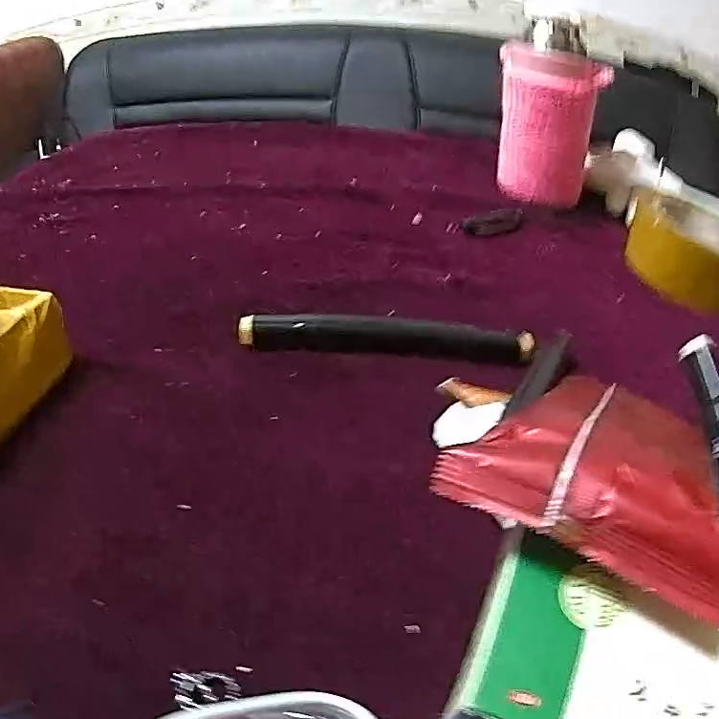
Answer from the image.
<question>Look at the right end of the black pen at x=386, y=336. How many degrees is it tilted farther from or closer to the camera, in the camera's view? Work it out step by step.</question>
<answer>Ends: right x=535, y=351; left x=236, y=331
Axis, left to right (right, down, forward): x=1.00, y=0.04, z=0.07
Result: Farther from the camera by 7°</answer>
